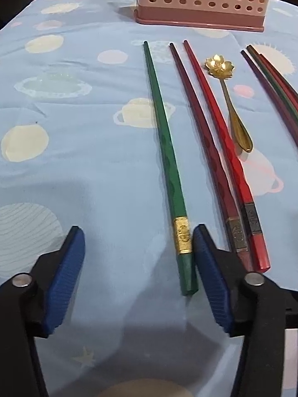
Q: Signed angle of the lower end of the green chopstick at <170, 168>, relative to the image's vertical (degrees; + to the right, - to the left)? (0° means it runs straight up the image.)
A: 10
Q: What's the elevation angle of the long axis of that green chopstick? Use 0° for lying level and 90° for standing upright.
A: 1 deg
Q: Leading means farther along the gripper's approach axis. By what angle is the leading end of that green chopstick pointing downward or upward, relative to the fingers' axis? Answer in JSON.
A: {"direction": "up", "degrees": 37}
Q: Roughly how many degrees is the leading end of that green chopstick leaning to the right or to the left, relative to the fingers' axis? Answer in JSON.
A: {"direction": "left", "degrees": 5}
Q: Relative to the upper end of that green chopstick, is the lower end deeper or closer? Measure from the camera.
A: Closer
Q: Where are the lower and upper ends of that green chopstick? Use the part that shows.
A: <190, 296> and <144, 41>
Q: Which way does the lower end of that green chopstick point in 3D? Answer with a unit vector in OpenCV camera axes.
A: x=0.09, y=0.86, z=-0.50
